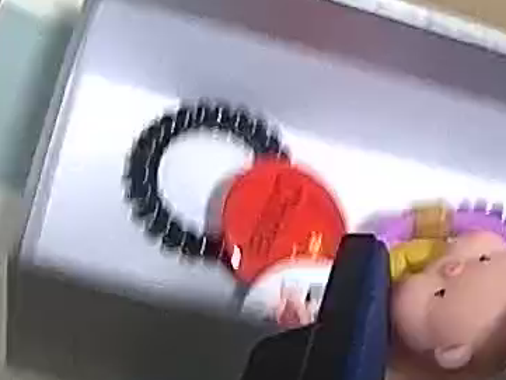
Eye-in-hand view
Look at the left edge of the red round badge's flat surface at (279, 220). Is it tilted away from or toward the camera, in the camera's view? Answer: toward
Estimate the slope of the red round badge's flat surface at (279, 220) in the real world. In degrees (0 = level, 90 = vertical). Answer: 14 degrees
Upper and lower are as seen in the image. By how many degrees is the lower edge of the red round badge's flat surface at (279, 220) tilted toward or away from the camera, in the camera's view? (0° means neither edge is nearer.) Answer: toward by 21 degrees
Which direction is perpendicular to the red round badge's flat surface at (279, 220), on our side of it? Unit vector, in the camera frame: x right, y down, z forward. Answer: x=0.46, y=-0.34, z=-0.82
